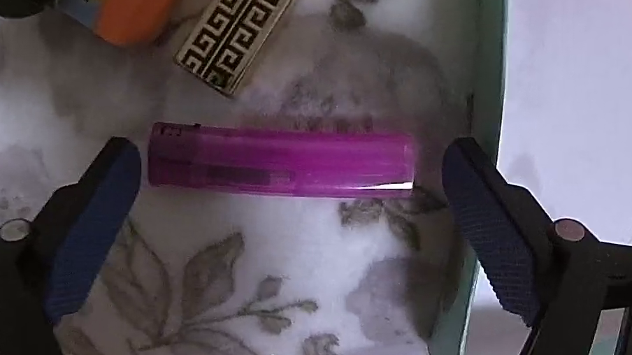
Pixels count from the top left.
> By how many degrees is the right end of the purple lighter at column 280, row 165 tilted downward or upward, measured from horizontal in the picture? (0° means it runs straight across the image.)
Down by 3 degrees
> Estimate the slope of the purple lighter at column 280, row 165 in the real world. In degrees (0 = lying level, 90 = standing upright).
0 degrees
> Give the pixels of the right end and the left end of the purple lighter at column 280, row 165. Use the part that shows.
column 414, row 167 and column 147, row 153
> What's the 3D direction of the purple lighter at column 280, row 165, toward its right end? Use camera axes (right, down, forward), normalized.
[1.00, 0.04, 0.08]
